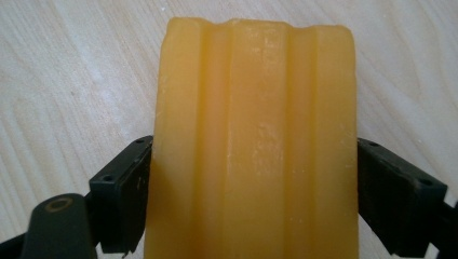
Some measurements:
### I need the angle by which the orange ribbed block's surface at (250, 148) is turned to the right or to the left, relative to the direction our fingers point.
Left by 1°.

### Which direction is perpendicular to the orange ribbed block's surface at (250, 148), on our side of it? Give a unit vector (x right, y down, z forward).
(0.00, -0.14, -0.99)

